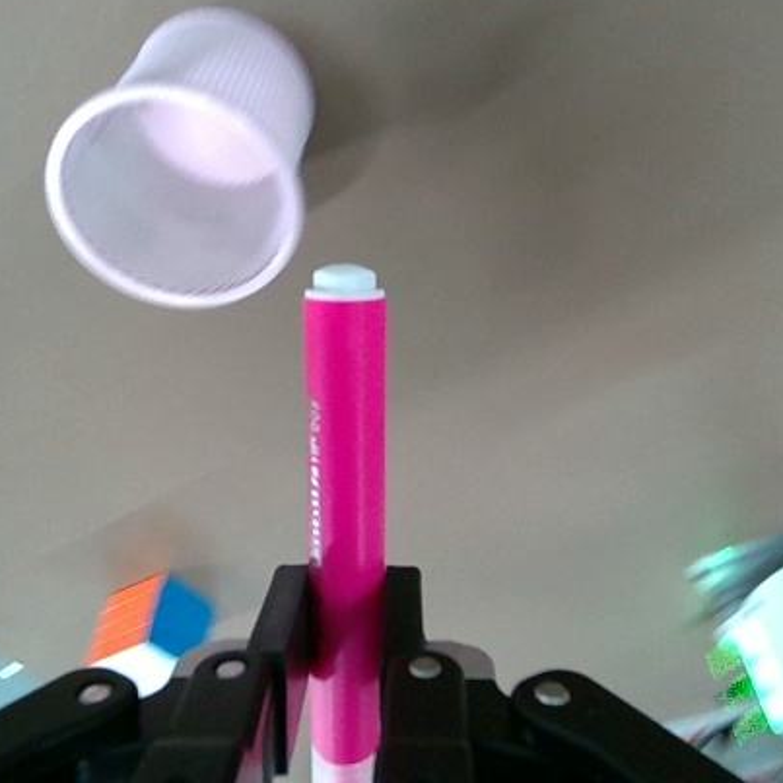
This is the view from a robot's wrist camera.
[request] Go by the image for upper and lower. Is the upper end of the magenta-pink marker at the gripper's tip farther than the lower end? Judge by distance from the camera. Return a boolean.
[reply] False
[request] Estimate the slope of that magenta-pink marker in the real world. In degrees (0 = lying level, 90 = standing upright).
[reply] 27°
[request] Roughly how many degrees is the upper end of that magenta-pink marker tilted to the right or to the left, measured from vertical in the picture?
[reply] 0°
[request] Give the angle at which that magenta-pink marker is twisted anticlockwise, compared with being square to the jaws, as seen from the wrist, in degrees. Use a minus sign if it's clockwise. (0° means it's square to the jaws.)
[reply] -2
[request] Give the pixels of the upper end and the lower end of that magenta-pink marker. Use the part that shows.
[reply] 348,265 and 345,782
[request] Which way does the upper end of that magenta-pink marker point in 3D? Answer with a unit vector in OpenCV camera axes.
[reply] [0.02, -0.96, -0.30]
